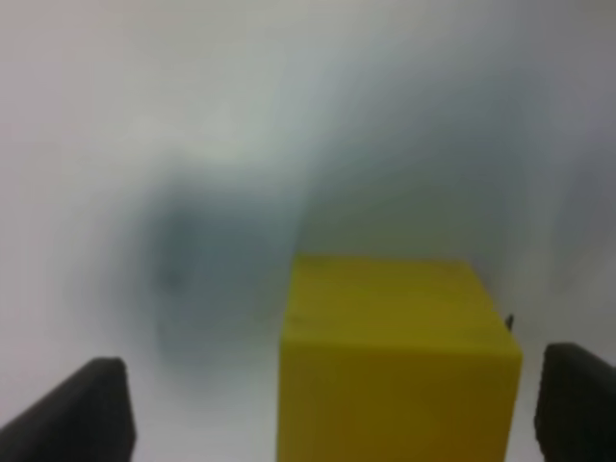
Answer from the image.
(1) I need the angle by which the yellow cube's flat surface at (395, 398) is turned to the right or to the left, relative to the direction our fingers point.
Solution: 3° left.
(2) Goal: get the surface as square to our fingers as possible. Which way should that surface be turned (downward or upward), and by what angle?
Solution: Turn it 7° down.
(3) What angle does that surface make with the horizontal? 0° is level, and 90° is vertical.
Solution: 1°.
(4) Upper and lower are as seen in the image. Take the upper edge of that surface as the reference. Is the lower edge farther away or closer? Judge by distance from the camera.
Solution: Farther away.
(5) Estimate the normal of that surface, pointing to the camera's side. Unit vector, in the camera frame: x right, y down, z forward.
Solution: [-0.03, 0.26, -0.96]
